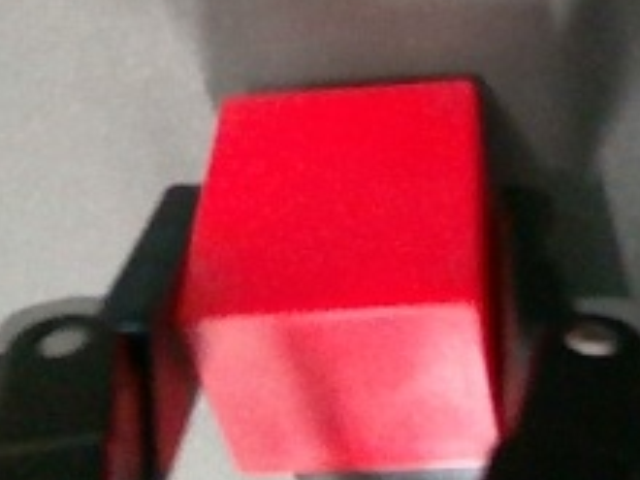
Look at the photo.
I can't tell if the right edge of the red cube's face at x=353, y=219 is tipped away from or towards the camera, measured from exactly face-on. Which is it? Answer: towards
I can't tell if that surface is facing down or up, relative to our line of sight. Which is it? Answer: up
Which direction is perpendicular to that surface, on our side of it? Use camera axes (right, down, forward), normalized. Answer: x=-0.16, y=-0.50, z=-0.85
